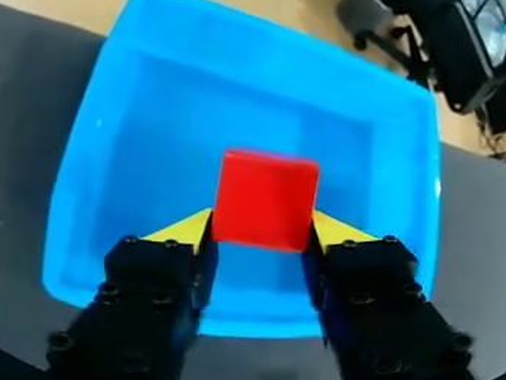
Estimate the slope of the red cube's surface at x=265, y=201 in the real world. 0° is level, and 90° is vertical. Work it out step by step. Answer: Normal (right, down, forward): [0.00, 0.15, -0.99]
Up: [0.36, -0.07, -0.93]
Result: 24°.
